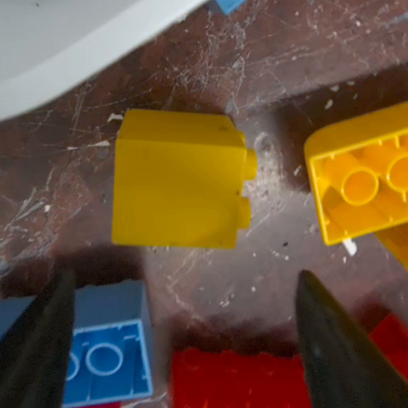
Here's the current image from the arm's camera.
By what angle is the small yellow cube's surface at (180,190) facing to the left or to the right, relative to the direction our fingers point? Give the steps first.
Normal (right, down, forward): (0.12, 0.46, -0.88)
Fingers: (-0.06, -0.68, 0.73)
Result: 3° to the right.
